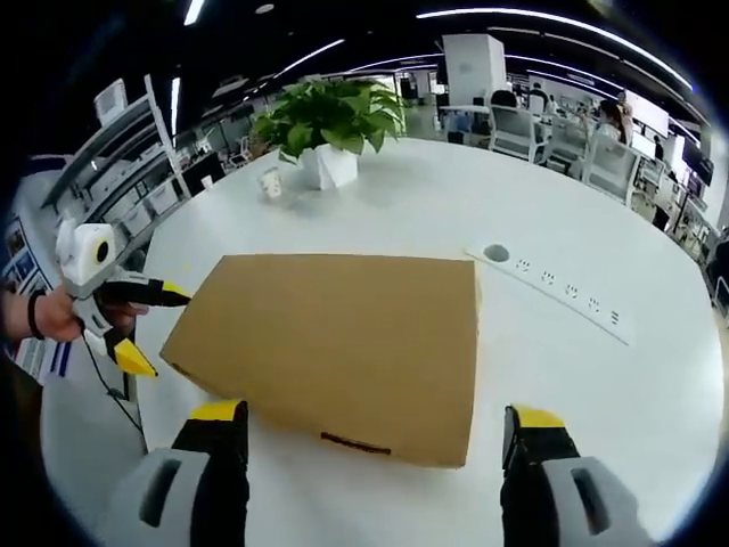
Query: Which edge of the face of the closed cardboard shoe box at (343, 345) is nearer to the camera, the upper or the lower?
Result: Lower.
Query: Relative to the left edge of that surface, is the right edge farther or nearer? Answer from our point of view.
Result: Nearer.
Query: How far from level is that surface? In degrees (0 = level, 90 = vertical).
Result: 1 degree.
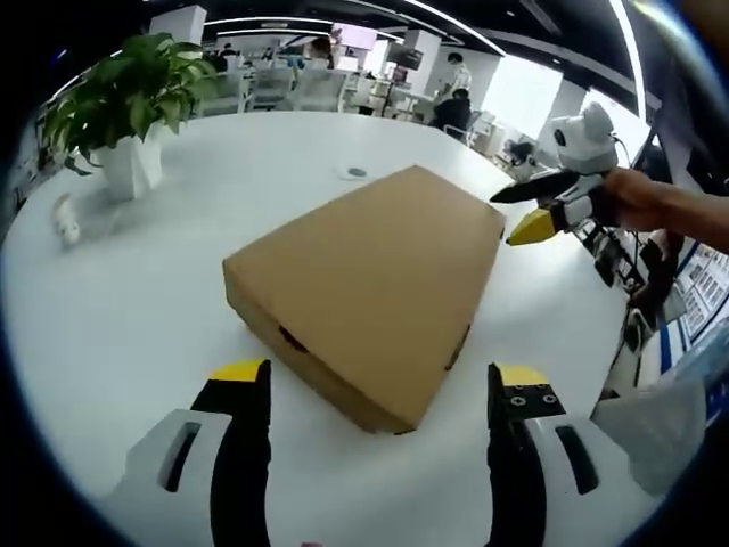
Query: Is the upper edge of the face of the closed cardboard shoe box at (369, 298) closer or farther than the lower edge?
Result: Farther.
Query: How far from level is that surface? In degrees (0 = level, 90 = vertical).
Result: 1 degree.
